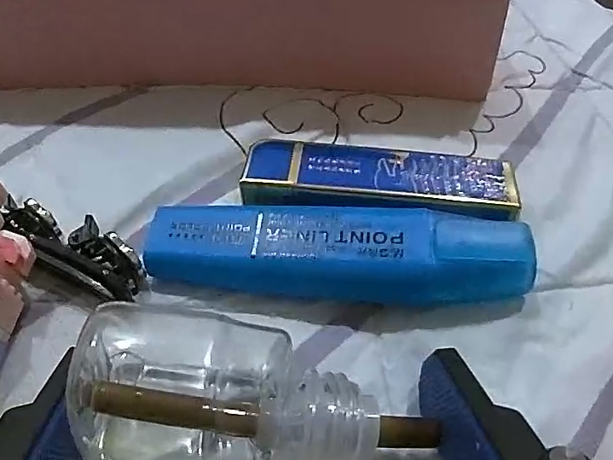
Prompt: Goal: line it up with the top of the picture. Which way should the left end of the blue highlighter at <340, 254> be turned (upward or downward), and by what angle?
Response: turn it 3° down

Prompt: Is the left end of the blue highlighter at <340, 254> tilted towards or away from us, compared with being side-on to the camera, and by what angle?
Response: 2° away

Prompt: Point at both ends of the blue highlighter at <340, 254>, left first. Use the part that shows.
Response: <144, 243> and <536, 263>

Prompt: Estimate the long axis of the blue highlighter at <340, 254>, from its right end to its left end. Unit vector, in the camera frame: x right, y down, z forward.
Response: (-0.99, -0.05, 0.10)

